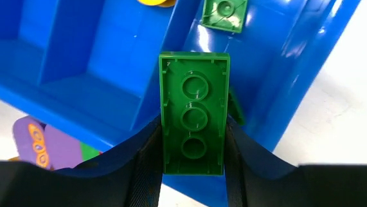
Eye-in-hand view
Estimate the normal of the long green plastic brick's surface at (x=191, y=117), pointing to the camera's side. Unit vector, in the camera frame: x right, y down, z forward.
[-0.10, 0.33, -0.94]
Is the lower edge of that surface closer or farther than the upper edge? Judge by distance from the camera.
farther
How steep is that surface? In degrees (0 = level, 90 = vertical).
9 degrees
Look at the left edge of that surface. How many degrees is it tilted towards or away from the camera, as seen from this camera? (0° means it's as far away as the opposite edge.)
4 degrees away
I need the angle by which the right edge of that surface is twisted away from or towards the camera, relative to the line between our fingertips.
1 degree towards
